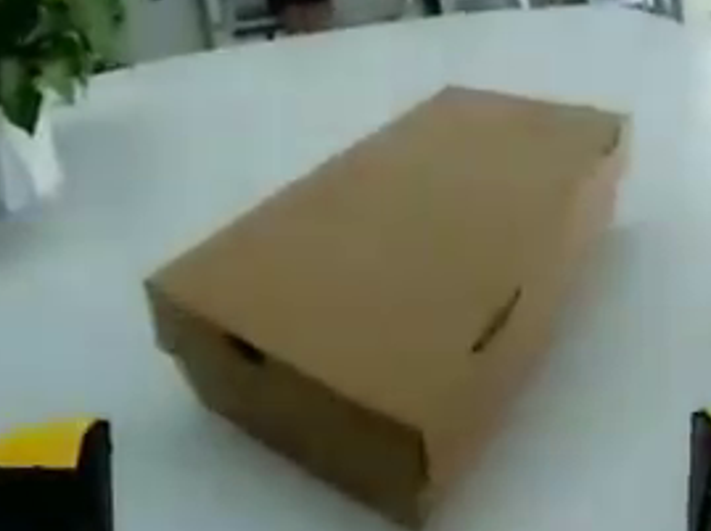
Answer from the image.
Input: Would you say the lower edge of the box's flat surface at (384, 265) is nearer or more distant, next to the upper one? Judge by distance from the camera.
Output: Nearer.
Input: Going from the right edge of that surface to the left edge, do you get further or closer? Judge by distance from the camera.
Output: Further.
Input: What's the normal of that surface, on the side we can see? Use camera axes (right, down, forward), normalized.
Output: x=-0.12, y=-0.80, z=-0.59
